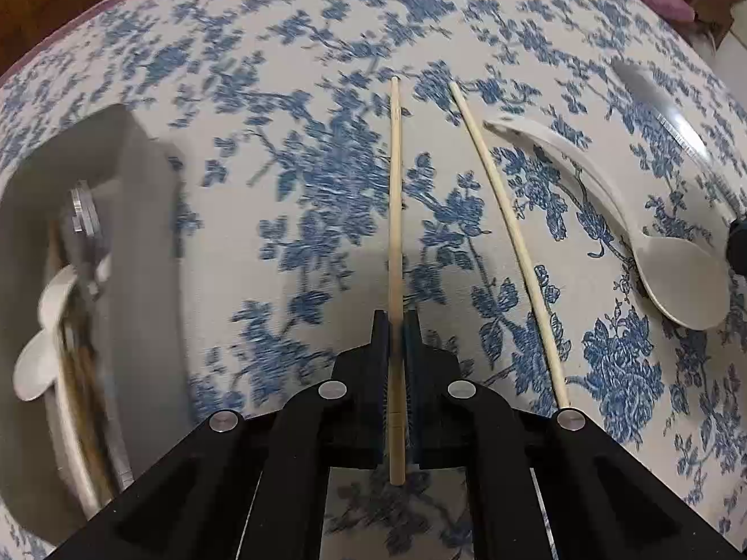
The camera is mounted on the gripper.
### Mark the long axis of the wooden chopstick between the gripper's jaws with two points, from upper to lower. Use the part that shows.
<395, 76> and <396, 485>

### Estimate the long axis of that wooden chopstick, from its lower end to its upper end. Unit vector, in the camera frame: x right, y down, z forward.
(0.03, -0.93, 0.36)

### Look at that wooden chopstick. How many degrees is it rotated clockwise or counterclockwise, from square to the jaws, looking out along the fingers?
0 degrees

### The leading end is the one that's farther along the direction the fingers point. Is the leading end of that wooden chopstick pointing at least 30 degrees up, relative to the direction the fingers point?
Yep

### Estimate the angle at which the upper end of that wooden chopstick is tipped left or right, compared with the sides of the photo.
0 degrees

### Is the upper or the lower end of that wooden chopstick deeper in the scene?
The upper end

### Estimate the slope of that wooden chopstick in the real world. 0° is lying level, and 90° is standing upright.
3 degrees

